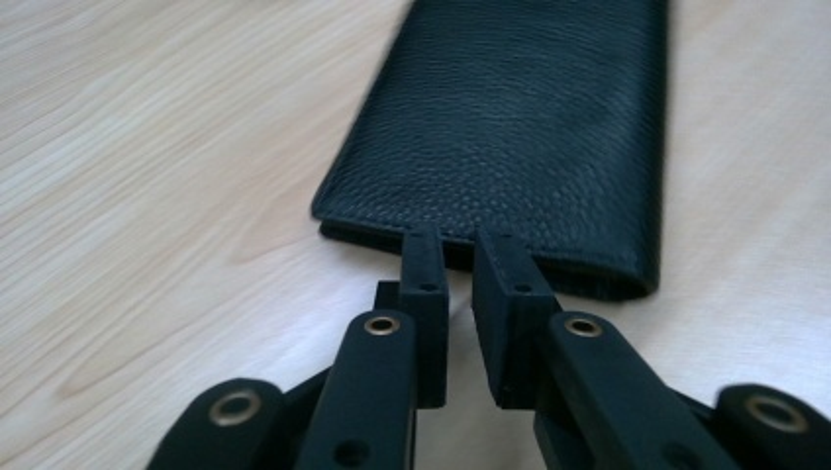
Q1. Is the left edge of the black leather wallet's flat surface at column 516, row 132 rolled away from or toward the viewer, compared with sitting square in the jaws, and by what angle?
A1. away from the viewer by 8 degrees

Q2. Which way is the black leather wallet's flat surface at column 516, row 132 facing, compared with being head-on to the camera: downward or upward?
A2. upward

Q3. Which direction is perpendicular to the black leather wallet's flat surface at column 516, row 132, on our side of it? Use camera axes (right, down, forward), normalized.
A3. x=-0.14, y=-0.49, z=-0.86

